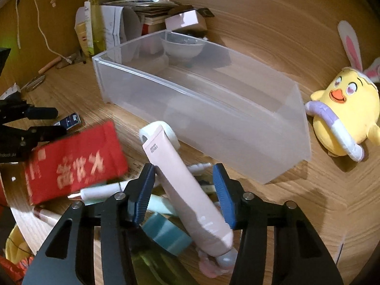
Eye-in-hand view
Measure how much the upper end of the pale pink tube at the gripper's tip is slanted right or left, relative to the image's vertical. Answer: 32 degrees left
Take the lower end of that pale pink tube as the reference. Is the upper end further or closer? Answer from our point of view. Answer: Further
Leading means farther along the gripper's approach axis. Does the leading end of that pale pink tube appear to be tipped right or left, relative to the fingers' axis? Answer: Left
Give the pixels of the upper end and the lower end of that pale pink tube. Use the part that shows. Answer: [149, 131] and [225, 253]
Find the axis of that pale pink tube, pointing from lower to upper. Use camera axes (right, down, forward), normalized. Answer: (-0.52, -0.73, 0.43)
